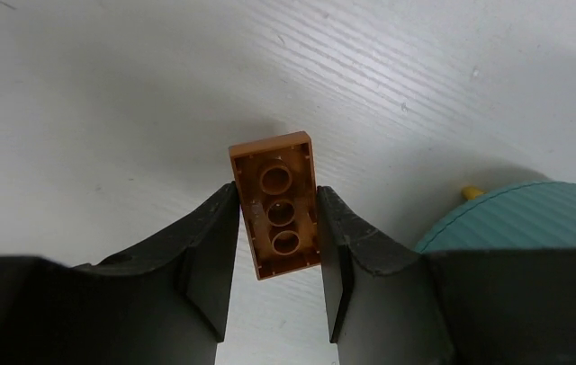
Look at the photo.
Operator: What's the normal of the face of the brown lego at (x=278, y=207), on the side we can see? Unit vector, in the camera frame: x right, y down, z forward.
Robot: [0.14, 0.40, -0.90]
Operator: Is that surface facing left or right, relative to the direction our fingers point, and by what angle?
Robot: right by 10 degrees
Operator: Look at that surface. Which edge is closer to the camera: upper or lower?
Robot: upper
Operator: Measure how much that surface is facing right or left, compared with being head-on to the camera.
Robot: right by 8 degrees
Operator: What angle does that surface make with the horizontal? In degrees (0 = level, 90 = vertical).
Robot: 3 degrees
